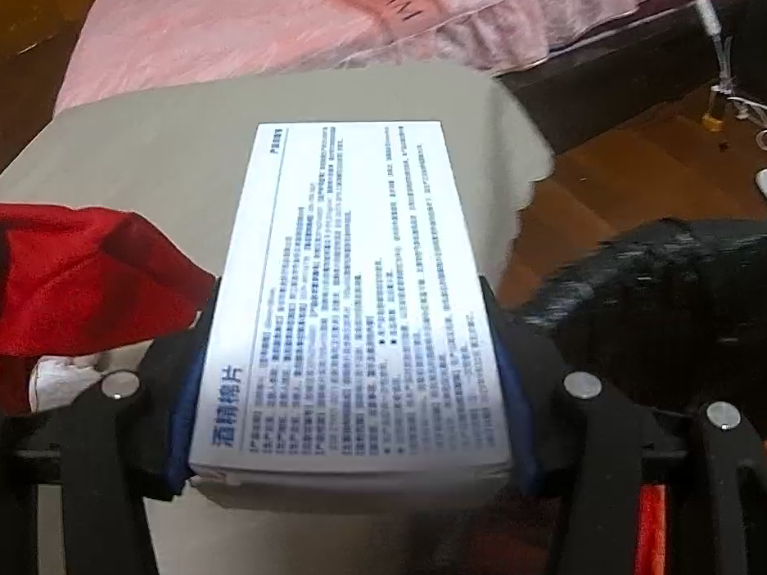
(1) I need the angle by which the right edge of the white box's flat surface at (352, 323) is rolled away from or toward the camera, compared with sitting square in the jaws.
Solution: 0 degrees
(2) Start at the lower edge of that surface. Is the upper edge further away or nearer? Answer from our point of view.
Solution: further away
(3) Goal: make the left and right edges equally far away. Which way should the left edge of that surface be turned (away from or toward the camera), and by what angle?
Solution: 0 degrees
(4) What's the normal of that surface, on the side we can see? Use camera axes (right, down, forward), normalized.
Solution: (0.05, -0.60, -0.80)
